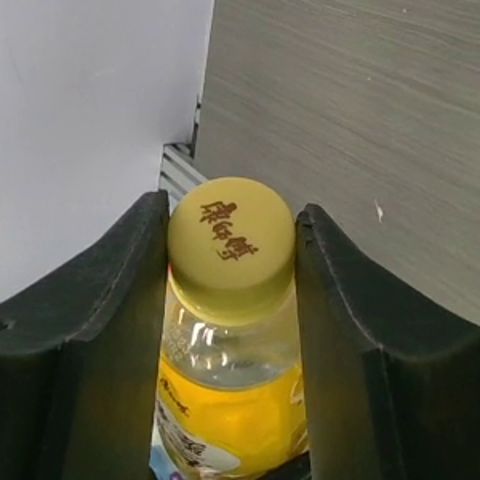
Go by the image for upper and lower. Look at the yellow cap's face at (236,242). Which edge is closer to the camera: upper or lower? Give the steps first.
Normal (right, down, forward): (0.02, -0.45, -0.89)
Result: lower
